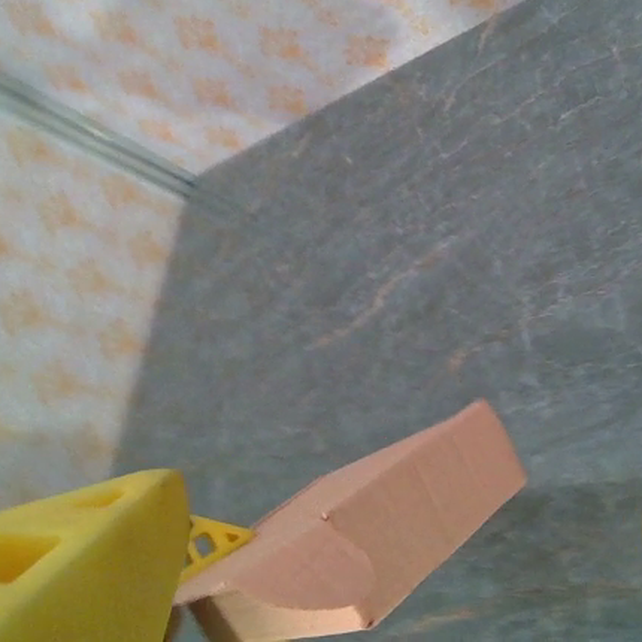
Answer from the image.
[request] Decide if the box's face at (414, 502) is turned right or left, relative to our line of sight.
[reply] Right
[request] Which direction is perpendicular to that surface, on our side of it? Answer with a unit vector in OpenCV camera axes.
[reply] [0.51, -0.31, -0.80]
